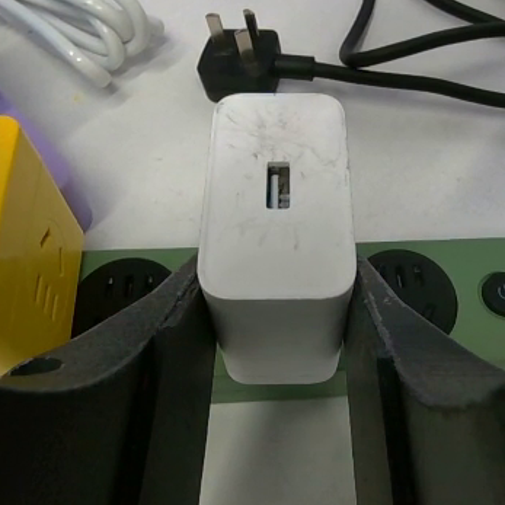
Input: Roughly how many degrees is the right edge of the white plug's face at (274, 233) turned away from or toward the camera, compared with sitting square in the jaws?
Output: away by 3°
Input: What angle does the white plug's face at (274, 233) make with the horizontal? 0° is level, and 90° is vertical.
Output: 1°
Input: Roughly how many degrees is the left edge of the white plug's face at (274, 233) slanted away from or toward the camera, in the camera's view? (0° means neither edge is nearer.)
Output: 0°
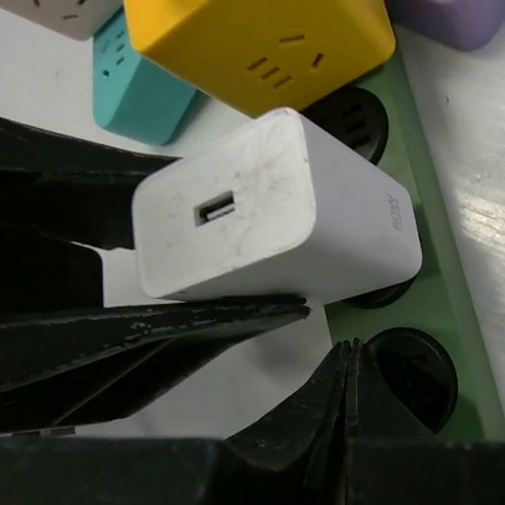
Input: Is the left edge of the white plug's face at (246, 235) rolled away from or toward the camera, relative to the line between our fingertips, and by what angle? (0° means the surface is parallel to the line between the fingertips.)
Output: away by 25°
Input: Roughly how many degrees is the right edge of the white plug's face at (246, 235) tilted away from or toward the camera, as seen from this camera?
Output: toward by 40°
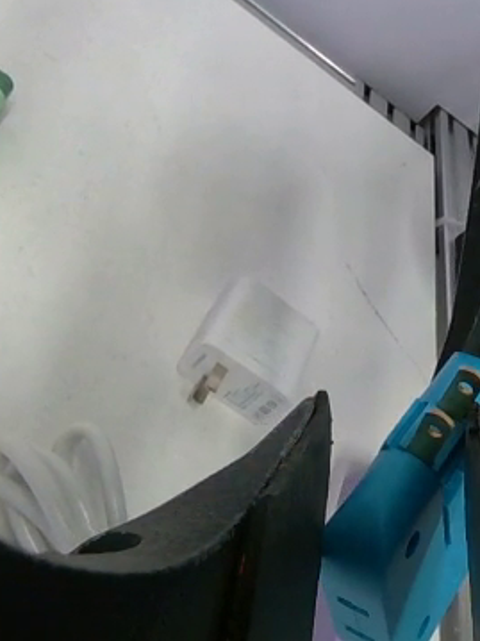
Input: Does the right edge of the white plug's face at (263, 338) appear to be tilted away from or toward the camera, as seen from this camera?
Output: away
